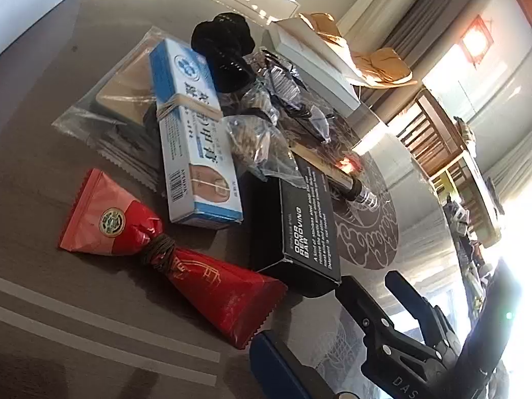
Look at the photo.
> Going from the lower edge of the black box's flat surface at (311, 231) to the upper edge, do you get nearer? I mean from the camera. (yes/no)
no
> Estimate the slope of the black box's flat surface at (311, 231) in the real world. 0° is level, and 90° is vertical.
2°
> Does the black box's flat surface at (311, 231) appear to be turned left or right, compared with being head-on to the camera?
right
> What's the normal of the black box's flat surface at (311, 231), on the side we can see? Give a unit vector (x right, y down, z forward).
(0.61, -0.51, -0.60)
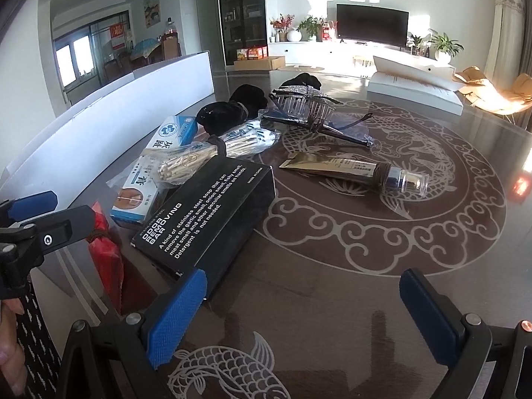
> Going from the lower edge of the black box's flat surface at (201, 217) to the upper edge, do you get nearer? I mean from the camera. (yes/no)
no
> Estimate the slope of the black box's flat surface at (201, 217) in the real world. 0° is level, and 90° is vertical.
3°
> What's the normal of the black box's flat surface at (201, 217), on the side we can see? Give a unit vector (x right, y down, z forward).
(-0.09, -0.70, -0.71)
